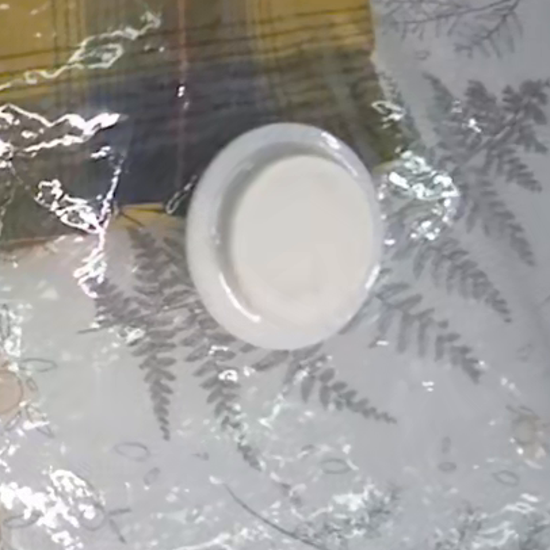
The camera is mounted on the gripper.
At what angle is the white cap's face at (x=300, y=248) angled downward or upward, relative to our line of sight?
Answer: upward by 3 degrees
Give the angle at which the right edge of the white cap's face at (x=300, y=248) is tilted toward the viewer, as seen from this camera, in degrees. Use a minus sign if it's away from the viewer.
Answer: -29
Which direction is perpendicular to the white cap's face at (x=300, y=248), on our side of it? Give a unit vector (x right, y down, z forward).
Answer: (0.46, -0.02, -0.89)
